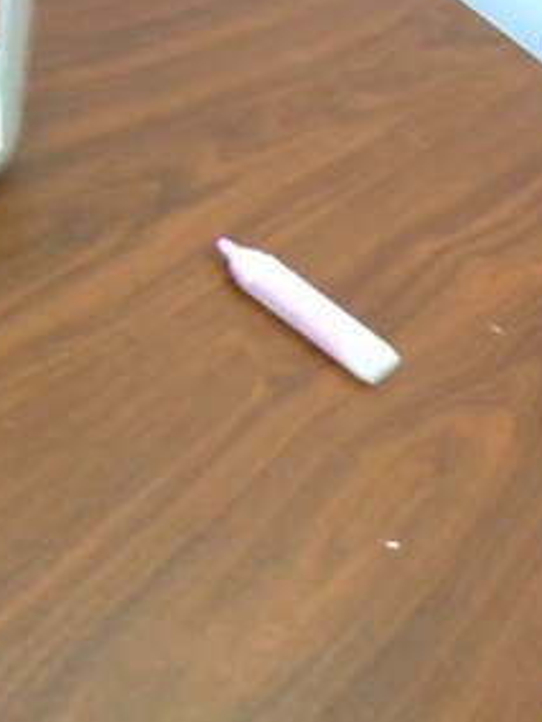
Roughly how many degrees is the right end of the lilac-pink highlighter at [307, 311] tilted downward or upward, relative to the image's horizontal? 37 degrees downward
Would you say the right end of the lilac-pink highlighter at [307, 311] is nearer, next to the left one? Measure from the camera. Yes
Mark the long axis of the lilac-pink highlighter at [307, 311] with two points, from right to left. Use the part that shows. [392, 375] and [215, 242]
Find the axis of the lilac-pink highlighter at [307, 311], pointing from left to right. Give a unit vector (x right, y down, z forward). (0.74, 0.58, -0.35)
